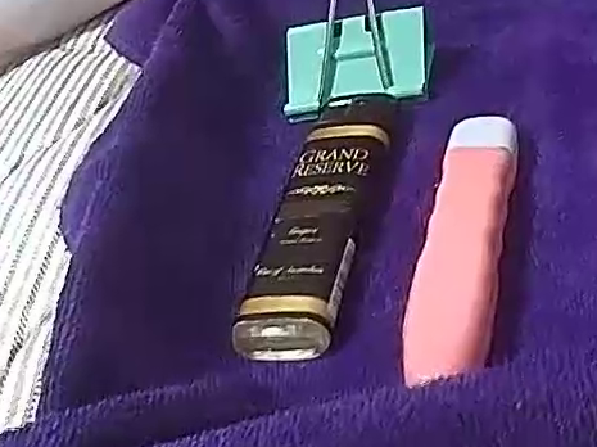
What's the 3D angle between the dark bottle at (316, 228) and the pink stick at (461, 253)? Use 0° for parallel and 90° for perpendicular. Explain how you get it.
Ends: lower (271, 368); upper (371, 93)
Axis, upper to lower (right, down, forward): x=-0.27, y=0.70, z=-0.66
Other ends: upper (490, 114); lower (439, 392)
Other axis, lower to upper: x=0.26, y=-0.69, z=0.67
Result: 1°
